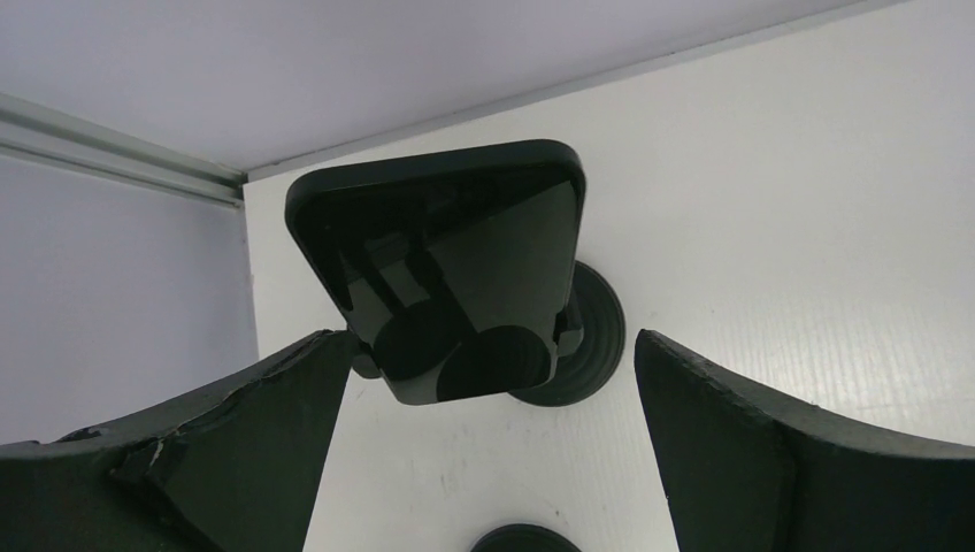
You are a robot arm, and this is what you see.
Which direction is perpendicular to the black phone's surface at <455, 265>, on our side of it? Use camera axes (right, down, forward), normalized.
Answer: [0.12, 0.83, -0.54]
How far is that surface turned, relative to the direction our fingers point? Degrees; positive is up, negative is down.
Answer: -7
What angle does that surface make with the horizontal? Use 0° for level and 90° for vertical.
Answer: 67 deg
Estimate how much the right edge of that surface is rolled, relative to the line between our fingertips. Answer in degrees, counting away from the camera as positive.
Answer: 7
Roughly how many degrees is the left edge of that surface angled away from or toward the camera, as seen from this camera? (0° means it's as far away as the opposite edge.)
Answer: 8 deg toward the camera
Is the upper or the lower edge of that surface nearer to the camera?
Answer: The upper edge
